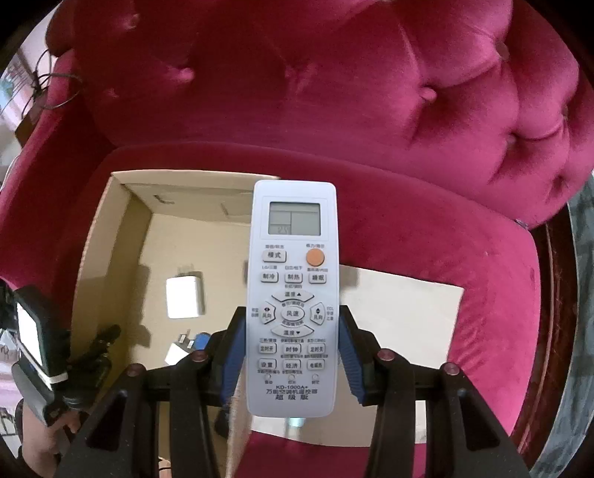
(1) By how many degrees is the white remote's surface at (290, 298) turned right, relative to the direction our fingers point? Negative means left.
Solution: 1
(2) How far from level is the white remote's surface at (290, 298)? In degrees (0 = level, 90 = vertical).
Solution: 8 degrees.
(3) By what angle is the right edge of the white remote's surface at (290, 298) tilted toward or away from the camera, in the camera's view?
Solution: 1 degree away.
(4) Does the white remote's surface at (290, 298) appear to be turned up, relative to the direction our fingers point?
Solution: Yes.
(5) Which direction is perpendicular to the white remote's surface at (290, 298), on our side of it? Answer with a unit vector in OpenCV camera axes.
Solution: (0.04, -0.24, -0.97)
